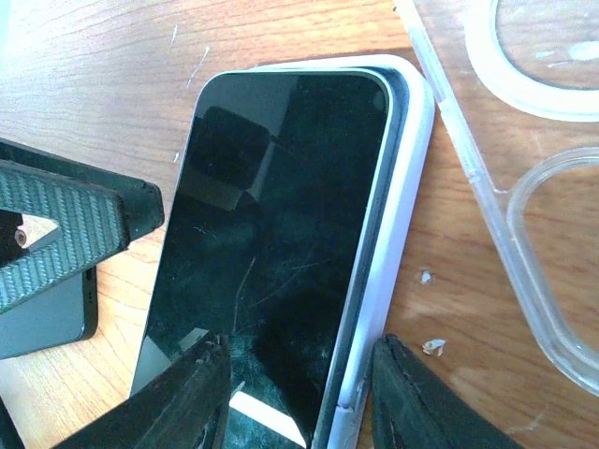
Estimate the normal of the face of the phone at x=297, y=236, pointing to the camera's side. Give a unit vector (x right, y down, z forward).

(-0.54, -0.07, -0.84)

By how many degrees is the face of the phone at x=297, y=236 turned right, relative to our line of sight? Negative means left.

-33

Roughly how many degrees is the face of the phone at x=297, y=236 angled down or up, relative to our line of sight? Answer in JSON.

{"direction": "up", "degrees": 3}

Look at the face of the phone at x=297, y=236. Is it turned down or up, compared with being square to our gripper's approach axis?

up

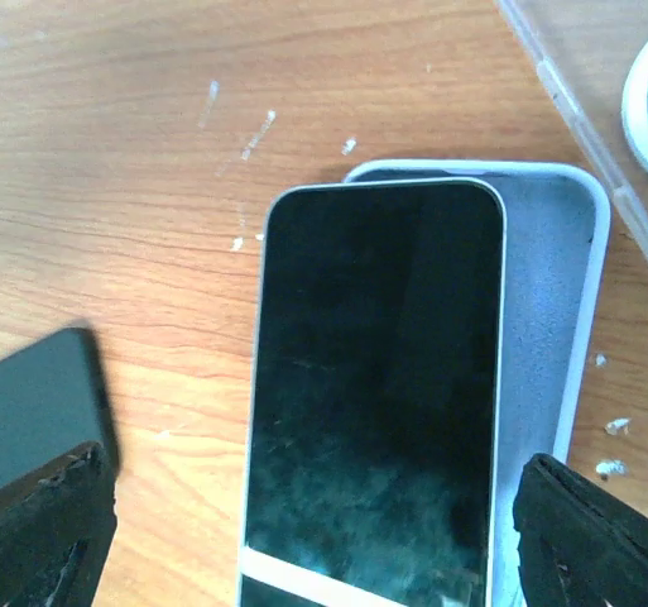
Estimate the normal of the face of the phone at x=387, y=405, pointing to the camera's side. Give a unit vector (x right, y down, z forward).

(-0.35, -0.08, -0.93)

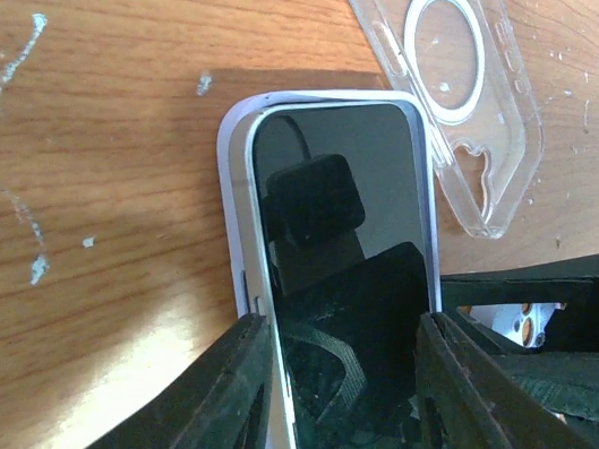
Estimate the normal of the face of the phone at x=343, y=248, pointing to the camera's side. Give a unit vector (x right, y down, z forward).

(0.61, -0.01, -0.79)

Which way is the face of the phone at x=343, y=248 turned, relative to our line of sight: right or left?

right

